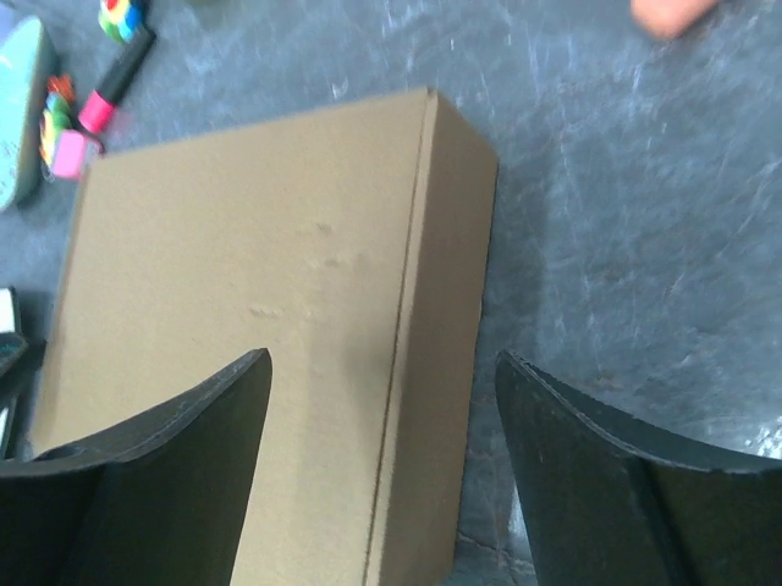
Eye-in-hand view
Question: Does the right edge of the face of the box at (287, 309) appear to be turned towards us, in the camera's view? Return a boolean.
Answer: True

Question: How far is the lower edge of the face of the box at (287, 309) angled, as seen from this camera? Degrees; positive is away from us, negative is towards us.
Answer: -12

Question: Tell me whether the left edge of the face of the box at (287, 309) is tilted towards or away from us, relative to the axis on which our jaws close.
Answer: Away from us

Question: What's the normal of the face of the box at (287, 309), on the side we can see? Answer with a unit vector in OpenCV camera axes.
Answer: (-0.53, -0.17, -0.83)

